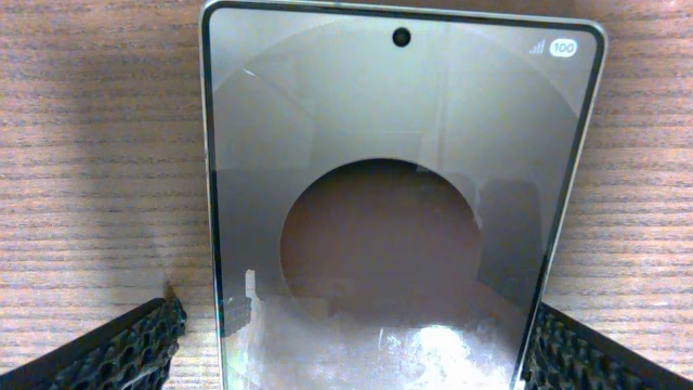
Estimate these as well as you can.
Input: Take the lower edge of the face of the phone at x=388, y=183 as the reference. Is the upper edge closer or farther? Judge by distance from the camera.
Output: closer
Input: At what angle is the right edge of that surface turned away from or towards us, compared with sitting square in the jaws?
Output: 0 degrees
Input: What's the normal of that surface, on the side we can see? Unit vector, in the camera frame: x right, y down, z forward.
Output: (-0.02, 0.31, -0.95)
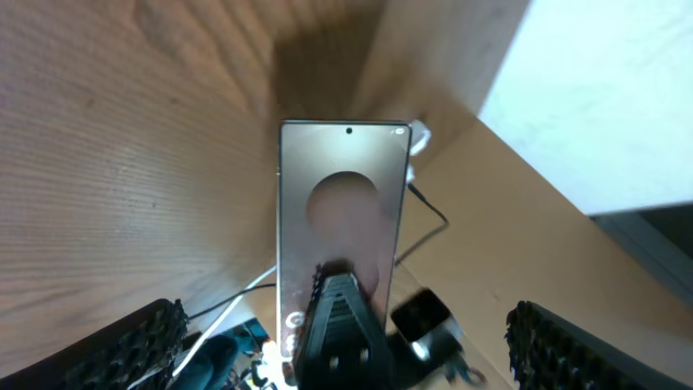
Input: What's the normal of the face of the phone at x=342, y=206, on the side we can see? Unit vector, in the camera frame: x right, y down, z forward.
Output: (0.29, 0.39, -0.87)
